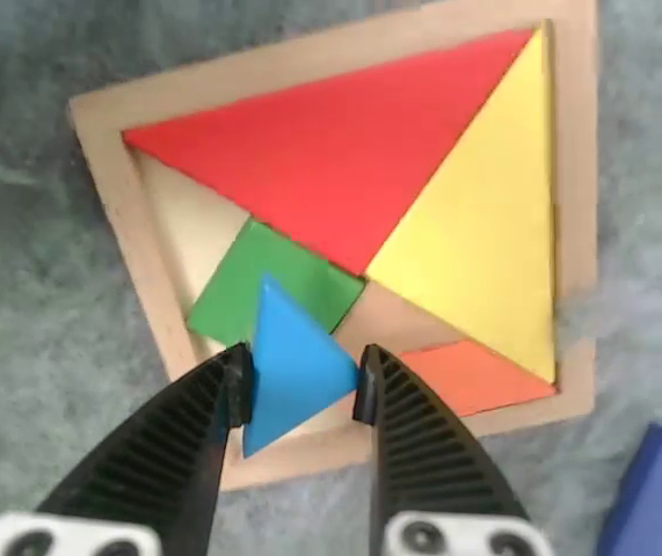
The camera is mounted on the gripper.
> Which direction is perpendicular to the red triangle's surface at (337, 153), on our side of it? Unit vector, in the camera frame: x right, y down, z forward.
(0.10, 0.37, -0.92)
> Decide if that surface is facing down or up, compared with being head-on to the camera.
down
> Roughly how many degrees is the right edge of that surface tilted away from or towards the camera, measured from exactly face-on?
away by 7°
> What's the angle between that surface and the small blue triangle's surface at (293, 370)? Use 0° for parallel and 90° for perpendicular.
20°
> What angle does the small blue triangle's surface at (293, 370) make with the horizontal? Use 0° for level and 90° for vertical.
21°
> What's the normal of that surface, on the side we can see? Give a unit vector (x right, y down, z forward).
(0.05, 0.03, -1.00)
